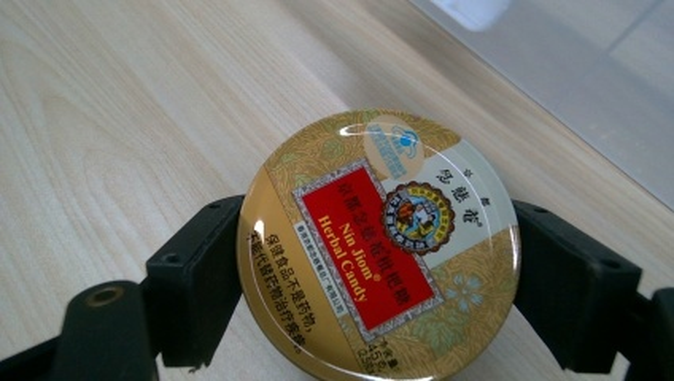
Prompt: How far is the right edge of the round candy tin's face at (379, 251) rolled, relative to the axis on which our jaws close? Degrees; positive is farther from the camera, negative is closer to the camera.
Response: -2

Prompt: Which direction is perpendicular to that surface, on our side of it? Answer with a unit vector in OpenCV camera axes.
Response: x=-0.03, y=-0.21, z=-0.98

